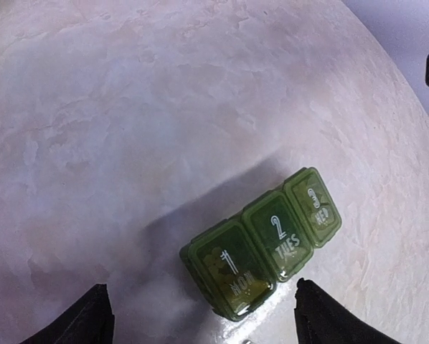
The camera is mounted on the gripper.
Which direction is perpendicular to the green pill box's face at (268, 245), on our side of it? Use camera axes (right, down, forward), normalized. x=0.37, y=-0.34, z=-0.86
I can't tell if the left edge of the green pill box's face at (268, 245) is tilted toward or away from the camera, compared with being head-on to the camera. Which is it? toward
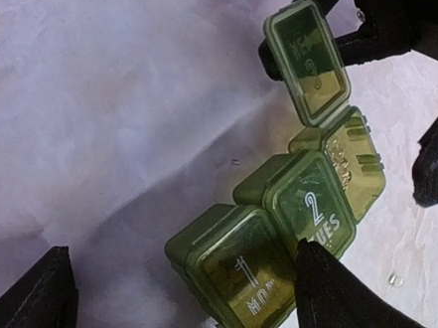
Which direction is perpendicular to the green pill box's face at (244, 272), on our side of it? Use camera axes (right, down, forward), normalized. x=0.45, y=0.00, z=-0.89
